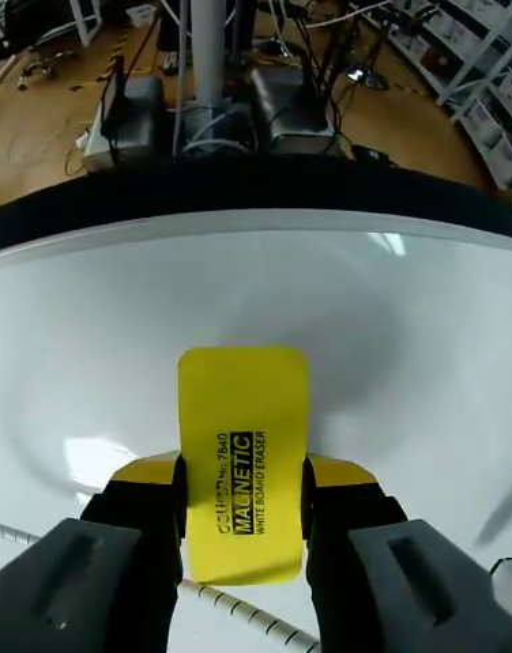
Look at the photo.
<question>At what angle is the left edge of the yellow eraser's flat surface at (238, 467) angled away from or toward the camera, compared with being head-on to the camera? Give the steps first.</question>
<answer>Normal (right, down, forward): [0.08, -0.20, -0.98]
Result: 1 degree toward</answer>
